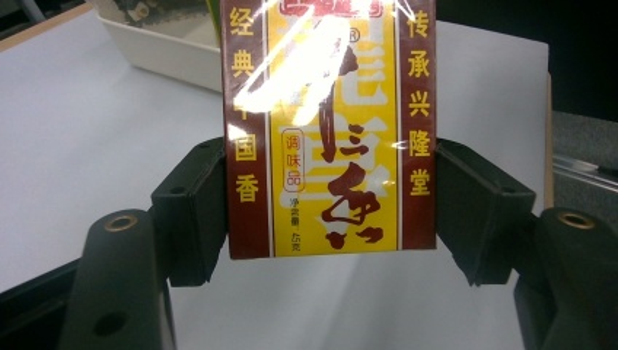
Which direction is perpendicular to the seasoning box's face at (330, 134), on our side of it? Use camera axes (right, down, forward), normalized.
[0.07, -0.11, -0.99]
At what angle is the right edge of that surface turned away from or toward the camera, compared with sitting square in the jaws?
4° away from the camera
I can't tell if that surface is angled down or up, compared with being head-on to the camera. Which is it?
Up
